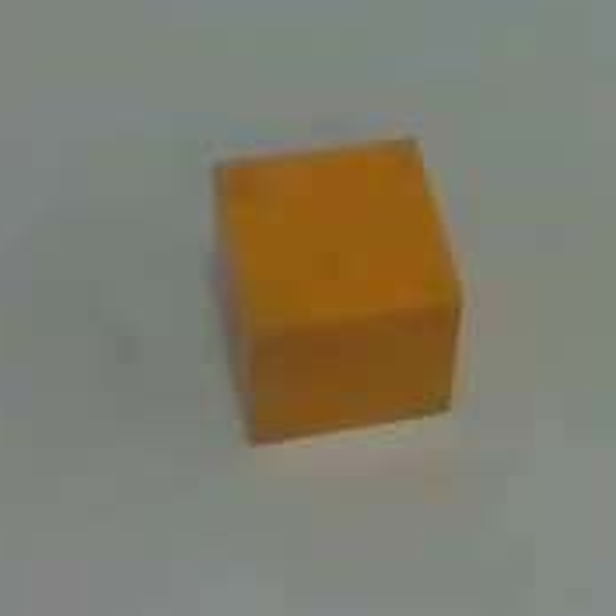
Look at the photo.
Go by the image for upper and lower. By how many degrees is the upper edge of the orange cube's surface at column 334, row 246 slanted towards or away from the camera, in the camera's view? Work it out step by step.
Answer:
Normal (right, down, forward): (-0.01, -0.57, -0.82)
Result: away by 36°
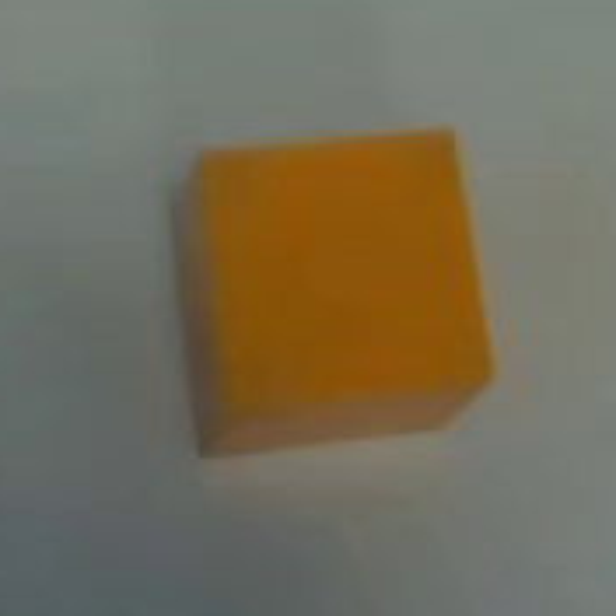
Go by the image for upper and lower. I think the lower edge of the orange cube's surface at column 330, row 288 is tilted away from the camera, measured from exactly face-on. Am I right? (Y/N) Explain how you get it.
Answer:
Normal (right, down, forward): (0.10, -0.26, -0.96)
Result: N
